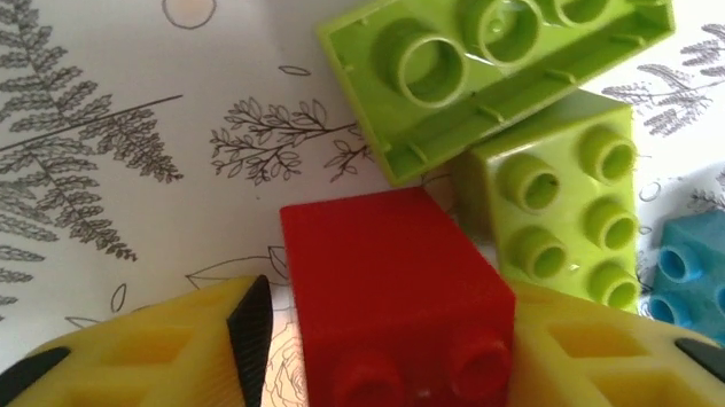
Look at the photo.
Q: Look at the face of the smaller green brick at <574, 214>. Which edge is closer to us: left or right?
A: The left edge
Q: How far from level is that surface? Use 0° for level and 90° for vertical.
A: 2°
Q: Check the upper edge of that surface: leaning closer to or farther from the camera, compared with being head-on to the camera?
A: Closer to the camera
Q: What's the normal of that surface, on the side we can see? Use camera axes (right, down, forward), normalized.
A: (0.21, 0.42, -0.88)
